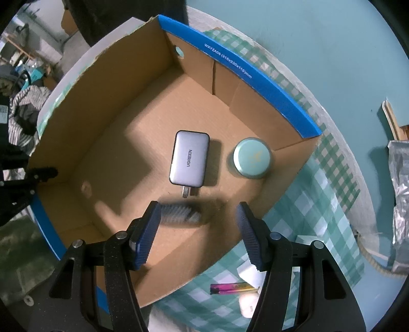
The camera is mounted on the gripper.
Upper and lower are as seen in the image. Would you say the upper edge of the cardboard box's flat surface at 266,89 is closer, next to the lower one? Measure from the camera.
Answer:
yep
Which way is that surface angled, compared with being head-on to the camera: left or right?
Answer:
left
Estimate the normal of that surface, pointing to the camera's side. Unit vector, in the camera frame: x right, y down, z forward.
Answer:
x=-0.70, y=0.71, z=-0.11
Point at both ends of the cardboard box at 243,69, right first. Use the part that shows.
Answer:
314,139 and 155,21
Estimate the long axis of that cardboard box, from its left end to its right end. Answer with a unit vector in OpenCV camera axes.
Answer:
x=0.71, y=0.70, z=-0.05
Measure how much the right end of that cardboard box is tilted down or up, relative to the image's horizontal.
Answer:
37° down
